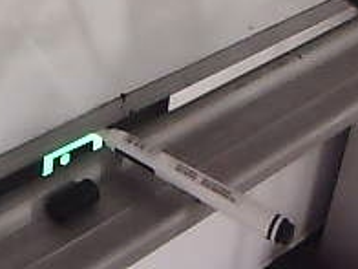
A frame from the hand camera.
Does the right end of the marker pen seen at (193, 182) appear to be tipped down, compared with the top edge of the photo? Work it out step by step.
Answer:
Ends: right (294, 236); left (101, 132)
Result: yes
